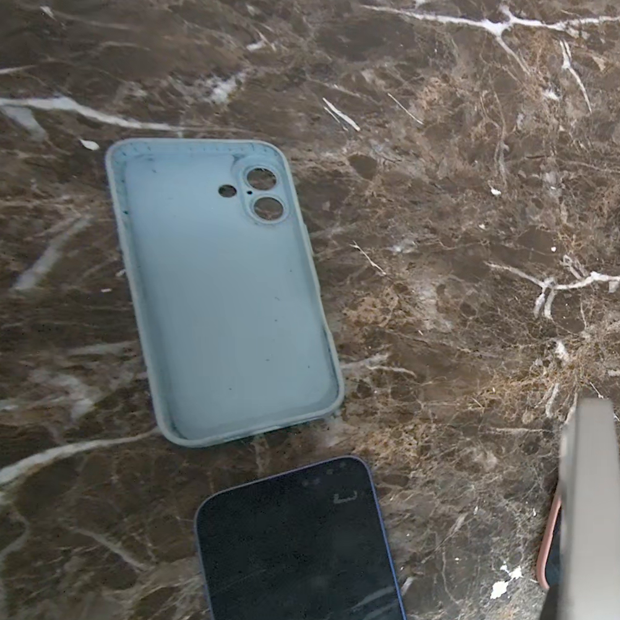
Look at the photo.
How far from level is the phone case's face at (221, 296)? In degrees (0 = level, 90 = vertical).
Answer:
1 degree.
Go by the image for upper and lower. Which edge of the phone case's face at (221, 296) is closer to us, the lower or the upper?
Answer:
The lower edge.
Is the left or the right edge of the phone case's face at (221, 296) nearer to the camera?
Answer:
The right edge.
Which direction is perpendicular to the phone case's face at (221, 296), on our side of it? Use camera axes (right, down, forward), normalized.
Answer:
[-0.10, -0.36, -0.93]
